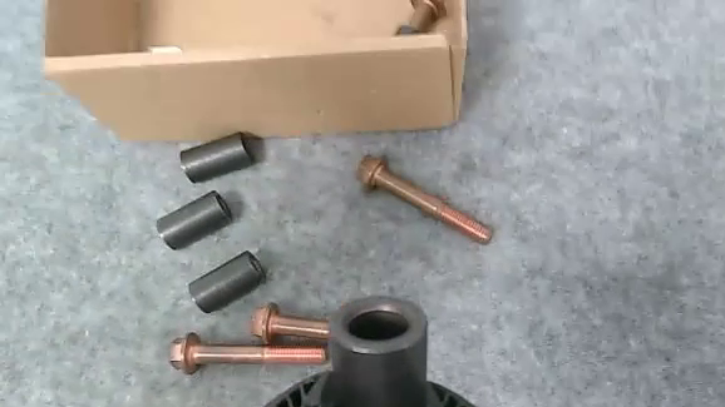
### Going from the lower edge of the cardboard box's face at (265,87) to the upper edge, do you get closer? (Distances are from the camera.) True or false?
true

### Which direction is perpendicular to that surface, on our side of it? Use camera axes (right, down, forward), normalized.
(-0.03, 0.93, -0.37)

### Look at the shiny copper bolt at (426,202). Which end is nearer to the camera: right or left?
right

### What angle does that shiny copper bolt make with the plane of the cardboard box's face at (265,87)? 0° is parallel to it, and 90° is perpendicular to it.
30 deg

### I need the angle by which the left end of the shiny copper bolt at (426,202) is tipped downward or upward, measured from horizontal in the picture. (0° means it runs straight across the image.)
up by 29 deg

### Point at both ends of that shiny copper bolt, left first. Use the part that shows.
(359,165) and (491,238)

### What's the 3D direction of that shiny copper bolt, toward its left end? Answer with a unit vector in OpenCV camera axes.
(-0.84, -0.47, 0.27)

